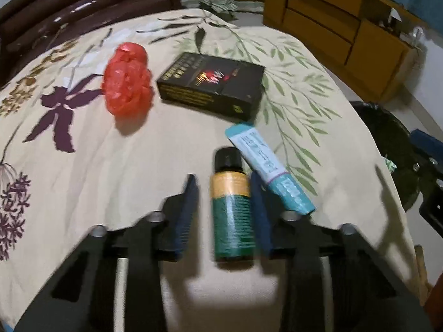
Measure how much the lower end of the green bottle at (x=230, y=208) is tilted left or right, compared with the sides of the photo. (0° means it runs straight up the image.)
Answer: 4° right
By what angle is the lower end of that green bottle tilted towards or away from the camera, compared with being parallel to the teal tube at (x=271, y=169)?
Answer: 7° away
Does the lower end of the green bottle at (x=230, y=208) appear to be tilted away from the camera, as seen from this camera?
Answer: No
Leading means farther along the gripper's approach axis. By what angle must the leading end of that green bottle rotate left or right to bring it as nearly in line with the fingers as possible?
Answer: Turn it 3° right
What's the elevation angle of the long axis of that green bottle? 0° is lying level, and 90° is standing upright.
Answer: 2°
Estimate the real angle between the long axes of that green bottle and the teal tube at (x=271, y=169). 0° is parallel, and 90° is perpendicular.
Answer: 25°
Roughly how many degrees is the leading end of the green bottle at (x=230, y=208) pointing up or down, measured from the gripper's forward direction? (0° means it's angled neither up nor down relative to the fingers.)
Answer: 35° up
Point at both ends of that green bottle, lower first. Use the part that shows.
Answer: (x=234, y=269) and (x=226, y=147)
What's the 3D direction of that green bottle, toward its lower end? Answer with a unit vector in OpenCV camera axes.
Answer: x=0.04, y=0.87, z=-0.49
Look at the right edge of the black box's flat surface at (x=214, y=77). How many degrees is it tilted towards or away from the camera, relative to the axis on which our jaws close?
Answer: 1° towards
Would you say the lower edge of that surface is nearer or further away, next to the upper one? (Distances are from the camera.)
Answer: Nearer
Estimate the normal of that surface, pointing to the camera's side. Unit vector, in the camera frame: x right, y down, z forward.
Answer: x=-0.02, y=-0.46, z=-0.89
